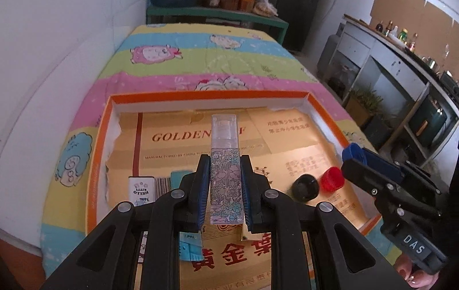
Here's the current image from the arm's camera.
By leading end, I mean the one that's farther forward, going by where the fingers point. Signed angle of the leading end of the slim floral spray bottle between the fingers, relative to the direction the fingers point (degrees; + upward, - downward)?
40
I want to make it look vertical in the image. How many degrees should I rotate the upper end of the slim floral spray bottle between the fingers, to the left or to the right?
Turn it 2 degrees right.
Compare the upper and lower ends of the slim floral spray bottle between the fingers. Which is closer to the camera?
Lower.
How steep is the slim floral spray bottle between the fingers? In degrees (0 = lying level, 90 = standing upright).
13 degrees.
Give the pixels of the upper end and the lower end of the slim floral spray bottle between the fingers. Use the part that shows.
column 223, row 113 and column 227, row 225
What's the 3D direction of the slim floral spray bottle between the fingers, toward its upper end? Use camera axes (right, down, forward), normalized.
[-0.04, -0.91, 0.42]
